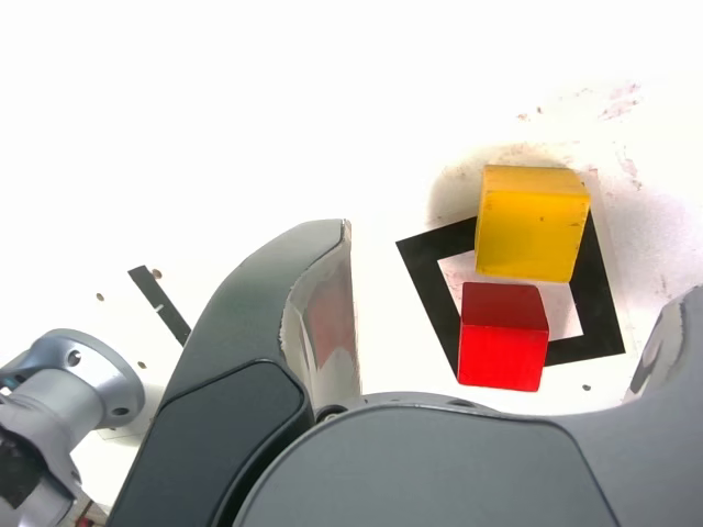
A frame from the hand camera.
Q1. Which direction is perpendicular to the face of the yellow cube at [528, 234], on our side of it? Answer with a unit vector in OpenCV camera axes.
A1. x=-0.27, y=0.48, z=-0.83

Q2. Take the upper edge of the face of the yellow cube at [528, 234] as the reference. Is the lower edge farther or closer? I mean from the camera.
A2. farther

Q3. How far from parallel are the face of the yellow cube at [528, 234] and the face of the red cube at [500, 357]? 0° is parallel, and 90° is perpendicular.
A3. 5°

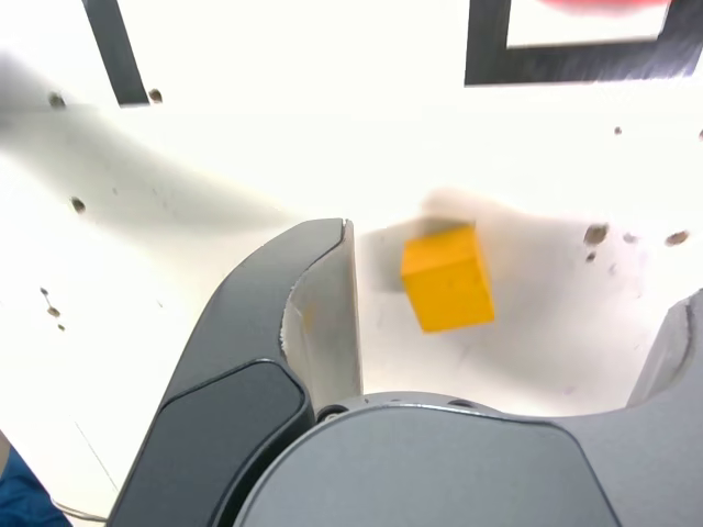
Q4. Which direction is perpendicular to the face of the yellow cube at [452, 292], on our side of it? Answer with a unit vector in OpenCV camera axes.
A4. x=-0.16, y=0.52, z=-0.84

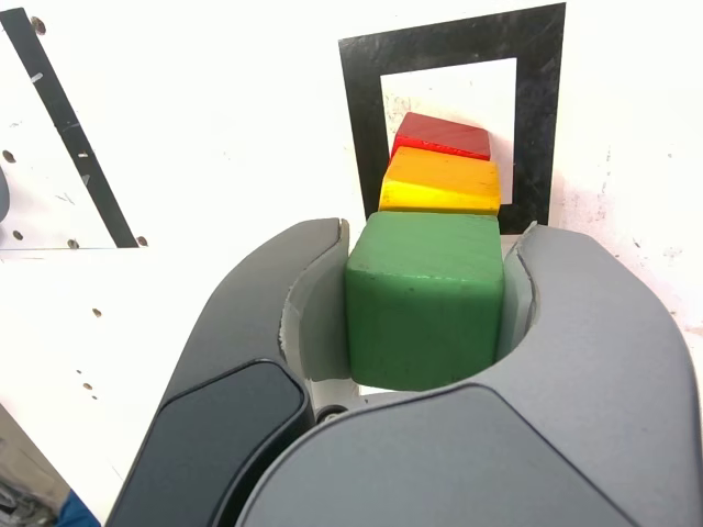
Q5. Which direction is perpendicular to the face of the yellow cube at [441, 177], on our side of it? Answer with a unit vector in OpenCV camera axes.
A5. x=0.04, y=-0.80, z=-0.60

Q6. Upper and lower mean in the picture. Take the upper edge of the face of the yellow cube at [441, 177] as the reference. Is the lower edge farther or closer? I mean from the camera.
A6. closer

